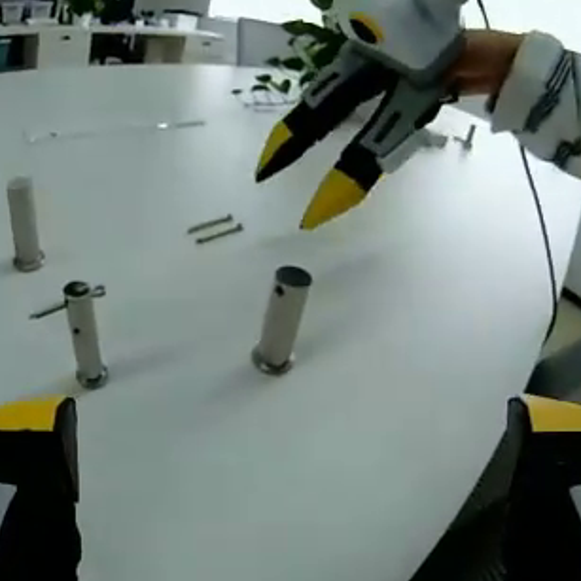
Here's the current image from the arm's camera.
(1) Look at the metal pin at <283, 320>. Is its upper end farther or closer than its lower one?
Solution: Closer
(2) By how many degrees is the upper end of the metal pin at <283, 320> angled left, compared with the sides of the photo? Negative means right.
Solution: -13
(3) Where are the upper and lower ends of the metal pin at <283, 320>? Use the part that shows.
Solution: <295, 266> and <270, 374>
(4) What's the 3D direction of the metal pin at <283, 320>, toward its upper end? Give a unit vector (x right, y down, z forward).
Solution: (0.18, -0.77, -0.62)
